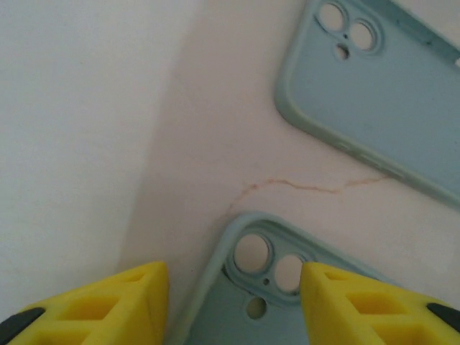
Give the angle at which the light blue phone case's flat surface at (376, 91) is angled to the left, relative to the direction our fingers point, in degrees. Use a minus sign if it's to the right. -22
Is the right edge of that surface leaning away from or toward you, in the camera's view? away
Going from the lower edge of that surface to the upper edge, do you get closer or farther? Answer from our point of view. farther
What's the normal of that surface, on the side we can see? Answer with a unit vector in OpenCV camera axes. x=0.30, y=-0.11, z=-0.95
